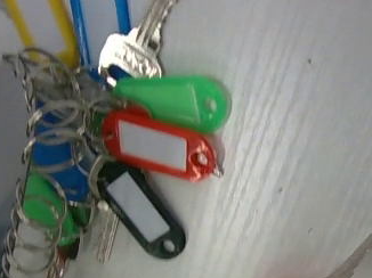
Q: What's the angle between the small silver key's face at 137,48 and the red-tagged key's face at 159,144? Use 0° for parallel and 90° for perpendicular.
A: 17 deg
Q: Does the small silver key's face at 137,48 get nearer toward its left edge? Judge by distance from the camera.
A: no
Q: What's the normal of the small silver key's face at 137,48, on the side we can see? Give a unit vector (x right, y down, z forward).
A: (-0.31, 0.04, -0.95)
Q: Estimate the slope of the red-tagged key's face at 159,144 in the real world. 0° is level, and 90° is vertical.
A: 12 deg
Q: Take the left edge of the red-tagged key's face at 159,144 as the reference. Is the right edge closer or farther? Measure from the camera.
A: closer
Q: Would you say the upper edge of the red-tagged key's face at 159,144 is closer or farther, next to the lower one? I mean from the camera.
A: closer
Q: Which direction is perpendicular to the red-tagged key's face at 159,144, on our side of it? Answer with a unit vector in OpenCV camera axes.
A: (-0.43, 0.28, -0.86)
